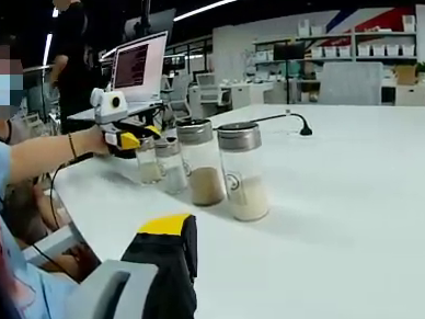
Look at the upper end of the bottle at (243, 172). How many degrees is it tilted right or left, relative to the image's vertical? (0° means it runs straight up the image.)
10° left
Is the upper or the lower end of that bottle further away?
the lower end
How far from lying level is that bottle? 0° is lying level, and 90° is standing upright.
88°
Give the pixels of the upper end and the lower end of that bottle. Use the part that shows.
(235, 123) and (252, 220)
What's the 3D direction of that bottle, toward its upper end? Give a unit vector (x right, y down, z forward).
x=-0.17, y=-0.94, z=-0.30
